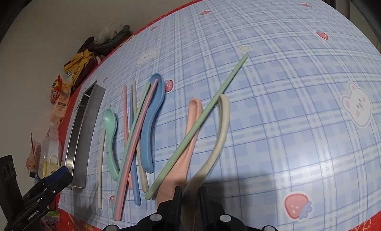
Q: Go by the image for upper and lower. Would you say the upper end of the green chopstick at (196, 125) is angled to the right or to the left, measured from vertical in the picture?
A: right
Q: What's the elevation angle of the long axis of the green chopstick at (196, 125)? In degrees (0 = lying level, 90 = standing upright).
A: 5 deg
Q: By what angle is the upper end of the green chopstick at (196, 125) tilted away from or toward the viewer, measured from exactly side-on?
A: 17 deg away
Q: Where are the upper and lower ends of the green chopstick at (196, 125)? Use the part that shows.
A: (248, 53) and (146, 199)
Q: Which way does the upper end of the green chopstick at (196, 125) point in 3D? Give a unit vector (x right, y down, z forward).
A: [0.56, -0.80, 0.22]
